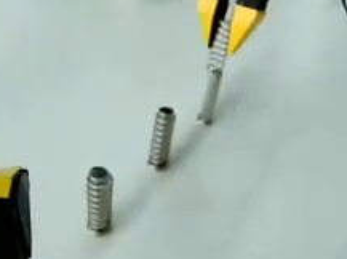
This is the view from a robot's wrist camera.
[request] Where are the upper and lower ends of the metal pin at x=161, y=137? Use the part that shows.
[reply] x=167, y=107 and x=156, y=168
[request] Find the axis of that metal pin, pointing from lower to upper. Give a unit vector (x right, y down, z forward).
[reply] [0.15, -0.76, -0.63]
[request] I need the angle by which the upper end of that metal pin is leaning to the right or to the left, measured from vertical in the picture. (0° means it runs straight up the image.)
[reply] 10 degrees right
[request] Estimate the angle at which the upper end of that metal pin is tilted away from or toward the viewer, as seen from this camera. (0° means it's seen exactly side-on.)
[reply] 41 degrees toward
